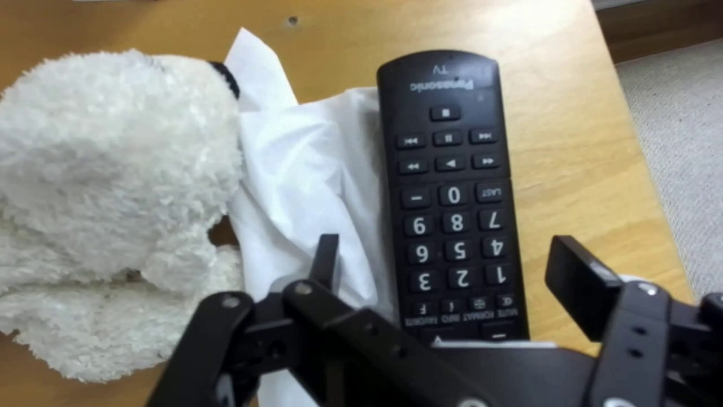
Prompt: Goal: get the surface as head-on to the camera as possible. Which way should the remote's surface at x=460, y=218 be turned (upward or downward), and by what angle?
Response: Turn it 4 degrees down

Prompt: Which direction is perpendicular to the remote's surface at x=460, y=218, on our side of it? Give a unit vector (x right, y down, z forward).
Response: x=0.04, y=-0.10, z=-0.99

